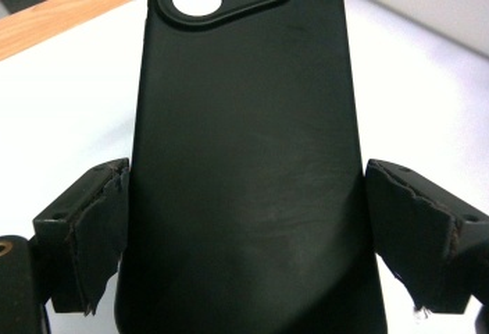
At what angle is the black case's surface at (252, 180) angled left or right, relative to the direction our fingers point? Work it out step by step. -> Normal (right, down, forward): (0.03, -0.28, -0.96)
Fingers: (-0.08, -0.30, 0.95)
Result: left by 4 deg
